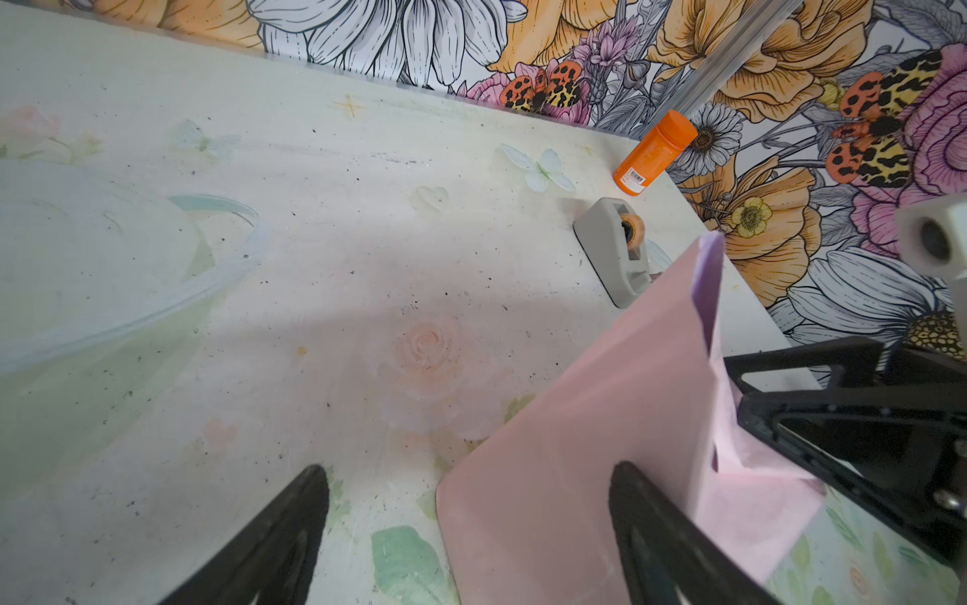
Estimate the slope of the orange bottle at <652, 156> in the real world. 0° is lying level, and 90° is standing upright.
89 degrees

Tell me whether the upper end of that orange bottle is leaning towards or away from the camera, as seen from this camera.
towards

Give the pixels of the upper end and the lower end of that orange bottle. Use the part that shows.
<686, 118> and <621, 189>

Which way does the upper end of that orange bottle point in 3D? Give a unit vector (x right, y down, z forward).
x=0.43, y=-0.51, z=-0.75

